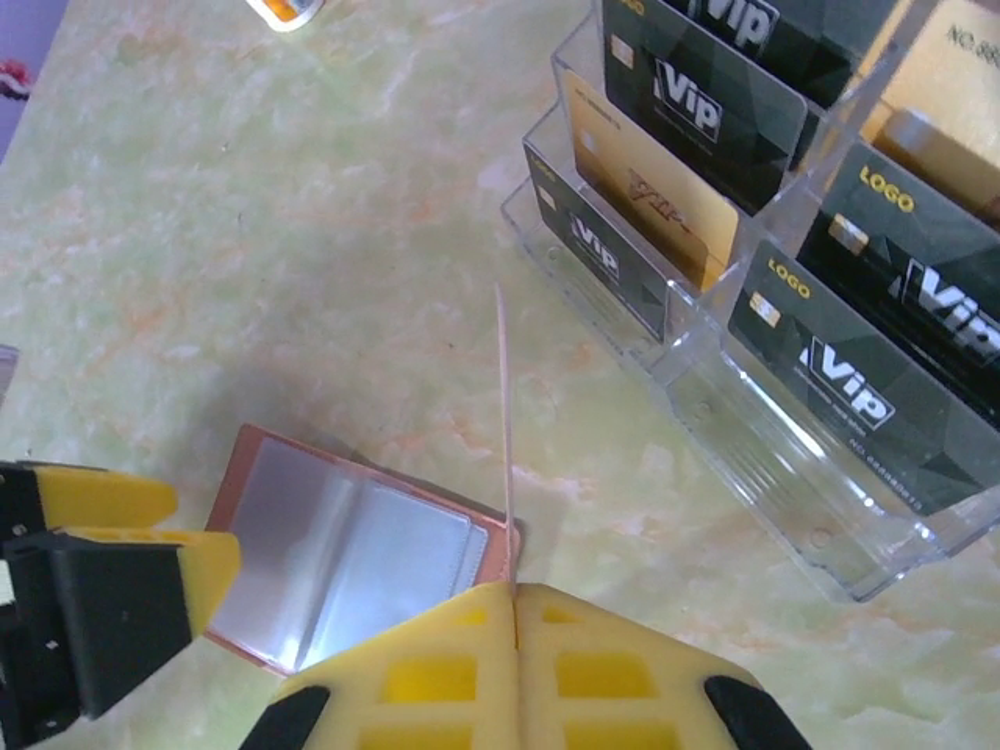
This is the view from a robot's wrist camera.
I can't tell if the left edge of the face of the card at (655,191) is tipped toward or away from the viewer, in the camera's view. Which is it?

away

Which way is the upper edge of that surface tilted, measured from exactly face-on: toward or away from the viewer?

toward

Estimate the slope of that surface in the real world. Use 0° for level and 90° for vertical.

74°

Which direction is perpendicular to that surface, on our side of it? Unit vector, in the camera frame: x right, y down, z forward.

[-0.79, 0.60, -0.11]

